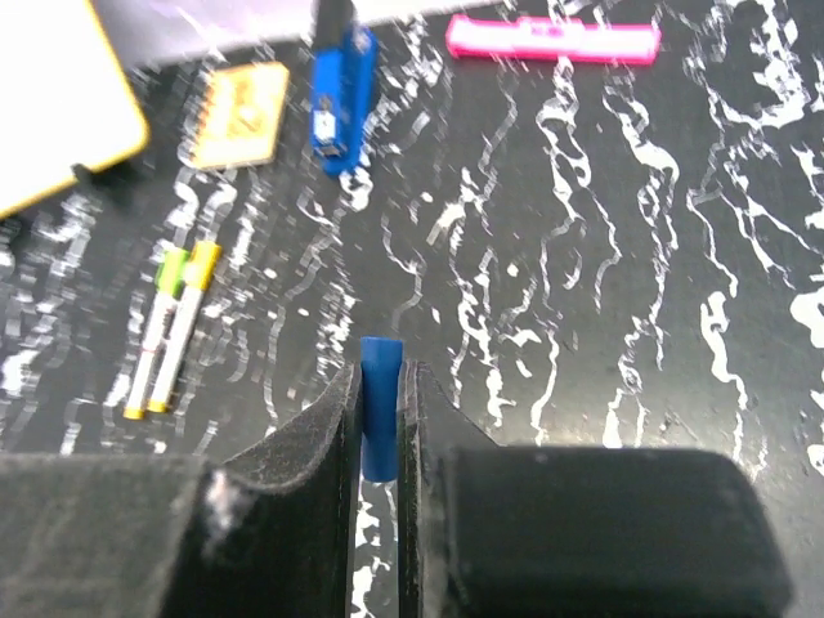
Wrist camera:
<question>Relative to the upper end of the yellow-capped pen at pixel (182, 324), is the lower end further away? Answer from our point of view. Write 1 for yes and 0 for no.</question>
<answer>0</answer>
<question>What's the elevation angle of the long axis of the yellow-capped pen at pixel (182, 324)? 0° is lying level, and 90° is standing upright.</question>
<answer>1 deg</answer>
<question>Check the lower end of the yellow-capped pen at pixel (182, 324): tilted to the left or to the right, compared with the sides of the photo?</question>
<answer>to the left</answer>
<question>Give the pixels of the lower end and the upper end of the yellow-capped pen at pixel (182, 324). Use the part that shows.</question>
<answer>(157, 412) and (207, 240)</answer>
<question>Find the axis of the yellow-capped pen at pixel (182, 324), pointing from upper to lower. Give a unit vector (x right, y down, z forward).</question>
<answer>[-0.13, 0.93, -0.35]</answer>
